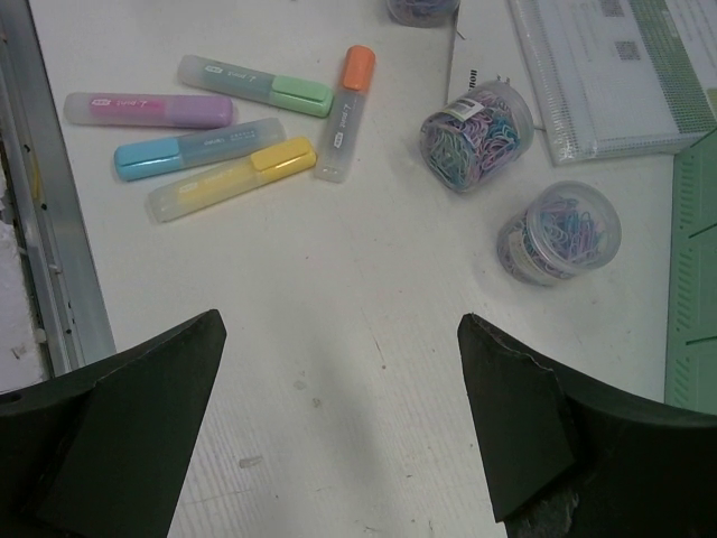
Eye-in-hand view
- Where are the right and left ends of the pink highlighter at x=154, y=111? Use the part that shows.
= x=233, y=113 and x=63, y=109
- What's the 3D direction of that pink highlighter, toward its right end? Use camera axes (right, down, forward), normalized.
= [1.00, 0.02, 0.03]
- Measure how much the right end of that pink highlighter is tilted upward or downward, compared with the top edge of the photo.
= 1° down.
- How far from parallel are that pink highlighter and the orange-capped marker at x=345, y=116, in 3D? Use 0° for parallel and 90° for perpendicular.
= 77°.
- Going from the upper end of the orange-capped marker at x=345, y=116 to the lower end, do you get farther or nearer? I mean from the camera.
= Nearer.
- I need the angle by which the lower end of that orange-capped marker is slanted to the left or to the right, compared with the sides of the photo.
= 16° left.
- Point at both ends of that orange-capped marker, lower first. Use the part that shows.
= x=328, y=179 and x=365, y=47
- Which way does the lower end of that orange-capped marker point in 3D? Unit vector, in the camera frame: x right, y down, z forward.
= [-0.23, 0.94, -0.27]
